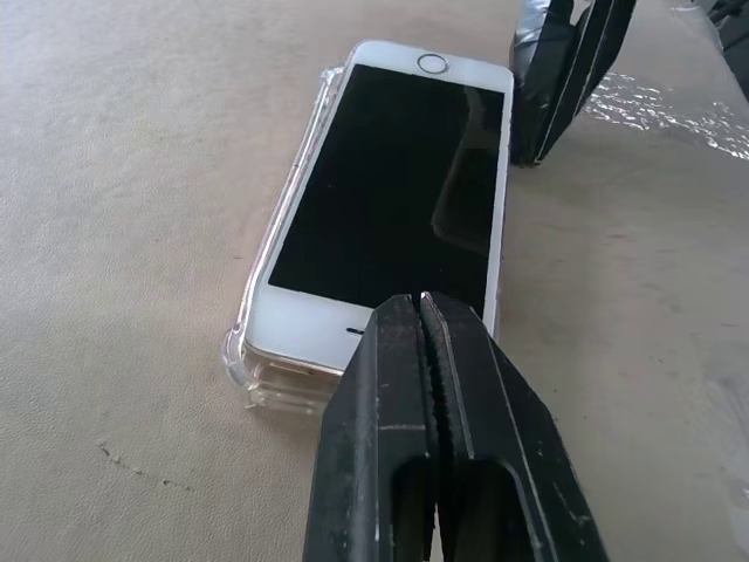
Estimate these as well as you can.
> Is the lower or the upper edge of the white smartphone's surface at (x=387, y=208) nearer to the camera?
Lower.
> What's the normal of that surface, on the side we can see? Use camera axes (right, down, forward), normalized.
x=0.10, y=-0.51, z=-0.85
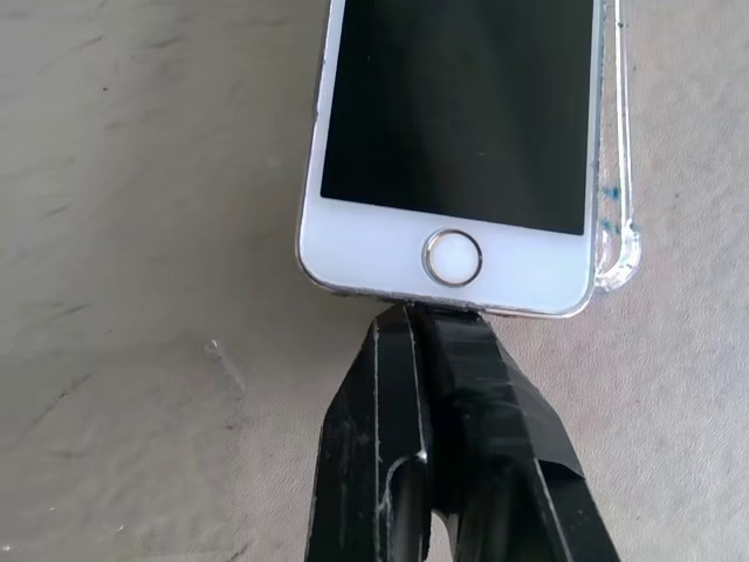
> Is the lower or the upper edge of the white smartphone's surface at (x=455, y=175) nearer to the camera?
Lower.
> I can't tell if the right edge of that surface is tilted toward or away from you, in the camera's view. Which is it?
Away.
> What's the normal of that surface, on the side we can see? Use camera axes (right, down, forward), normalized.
x=0.08, y=-0.07, z=-0.99
